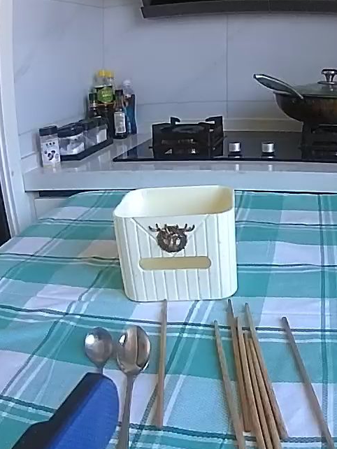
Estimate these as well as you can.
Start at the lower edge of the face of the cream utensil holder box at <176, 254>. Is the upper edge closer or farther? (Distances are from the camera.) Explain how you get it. Normal (right, down, forward): [-0.13, 0.37, -0.92]
Result: closer
